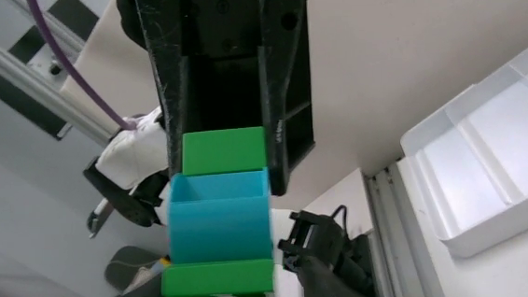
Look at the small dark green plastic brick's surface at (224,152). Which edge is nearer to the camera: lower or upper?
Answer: the lower edge
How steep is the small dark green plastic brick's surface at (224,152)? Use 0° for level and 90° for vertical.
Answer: 50 degrees
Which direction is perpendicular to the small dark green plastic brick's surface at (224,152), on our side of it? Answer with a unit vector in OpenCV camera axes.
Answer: x=-0.06, y=-0.62, z=-0.79
